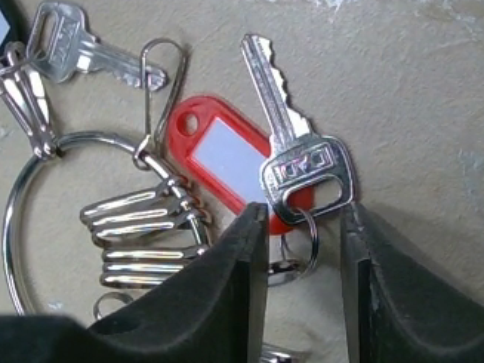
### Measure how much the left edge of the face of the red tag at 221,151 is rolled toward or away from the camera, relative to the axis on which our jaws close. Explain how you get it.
Normal (right, down, forward): [-0.46, 0.13, -0.88]
Line between the fingertips: [0.99, 0.00, -0.12]
Result: away by 20 degrees

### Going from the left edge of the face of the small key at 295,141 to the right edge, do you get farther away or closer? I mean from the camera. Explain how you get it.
Normal (right, down, forward): [-0.47, 0.10, -0.88]
Result: closer

